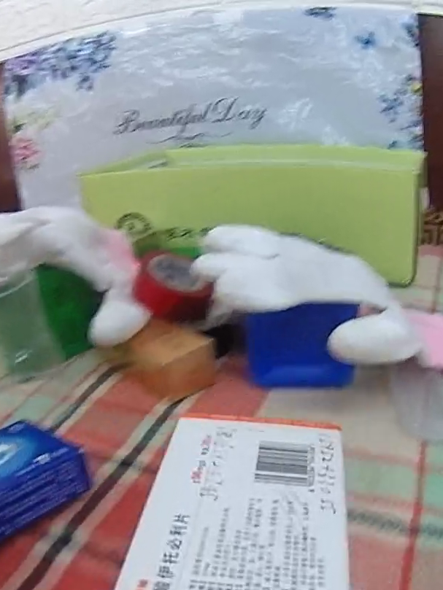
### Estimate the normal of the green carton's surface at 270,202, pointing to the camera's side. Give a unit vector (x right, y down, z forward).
x=-0.37, y=0.38, z=-0.85

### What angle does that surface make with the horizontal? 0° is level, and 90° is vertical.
87°

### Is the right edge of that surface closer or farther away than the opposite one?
Closer

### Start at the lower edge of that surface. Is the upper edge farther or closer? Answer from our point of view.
Closer

